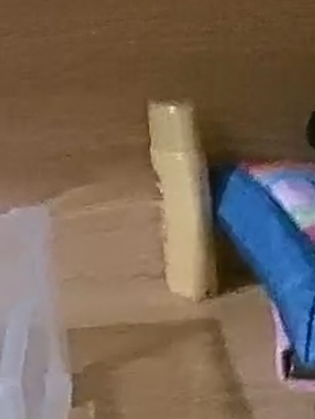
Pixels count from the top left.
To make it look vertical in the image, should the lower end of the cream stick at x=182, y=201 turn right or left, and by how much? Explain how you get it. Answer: Ends: lower x=192, y=303; upper x=168, y=99
Result: Turn it left by 7°
